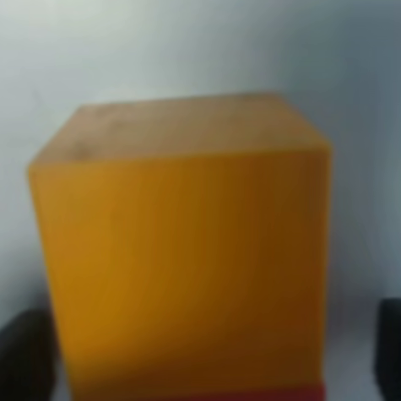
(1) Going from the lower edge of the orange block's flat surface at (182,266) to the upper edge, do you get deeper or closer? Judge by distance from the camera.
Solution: closer
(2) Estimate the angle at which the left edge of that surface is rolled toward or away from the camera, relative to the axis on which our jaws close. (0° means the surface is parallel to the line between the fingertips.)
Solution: toward by 4 degrees
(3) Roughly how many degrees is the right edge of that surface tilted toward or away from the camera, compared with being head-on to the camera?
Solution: away by 4 degrees
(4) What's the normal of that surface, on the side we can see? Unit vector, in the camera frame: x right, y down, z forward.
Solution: x=0.09, y=0.35, z=-0.93
